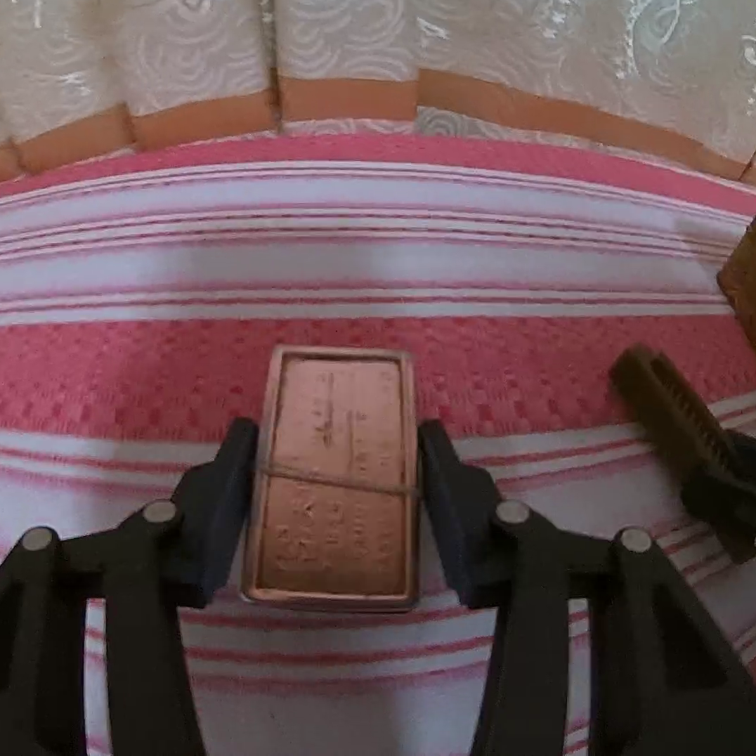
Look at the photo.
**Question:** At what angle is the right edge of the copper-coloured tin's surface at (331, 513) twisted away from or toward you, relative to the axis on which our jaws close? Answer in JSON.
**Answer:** {"direction": "away", "degrees": 2}

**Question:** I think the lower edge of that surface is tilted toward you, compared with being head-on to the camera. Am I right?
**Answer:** yep

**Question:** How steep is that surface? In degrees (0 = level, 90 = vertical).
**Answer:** 2 degrees

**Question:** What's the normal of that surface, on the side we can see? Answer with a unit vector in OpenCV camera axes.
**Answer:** (0.12, -0.50, -0.86)

